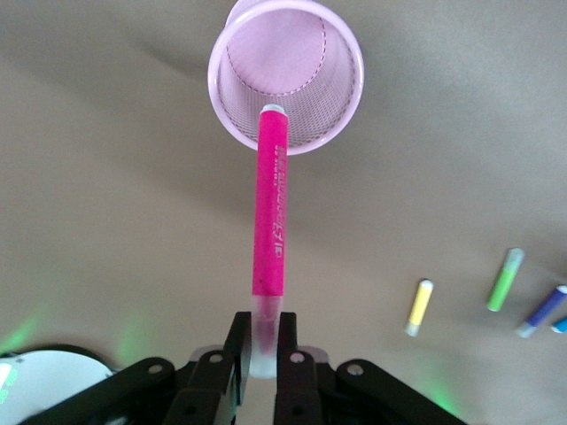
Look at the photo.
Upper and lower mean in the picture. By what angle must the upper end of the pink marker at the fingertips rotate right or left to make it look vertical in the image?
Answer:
turn it 2 degrees left
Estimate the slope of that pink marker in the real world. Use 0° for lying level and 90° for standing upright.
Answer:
46 degrees
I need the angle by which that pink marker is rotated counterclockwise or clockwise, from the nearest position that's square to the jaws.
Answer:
3 degrees clockwise
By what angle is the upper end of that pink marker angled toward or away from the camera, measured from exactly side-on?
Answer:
4 degrees away from the camera
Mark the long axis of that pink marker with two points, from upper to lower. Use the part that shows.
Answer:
(275, 104) and (263, 378)
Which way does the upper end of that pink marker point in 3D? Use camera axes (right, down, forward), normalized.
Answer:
x=0.04, y=-0.99, z=0.13
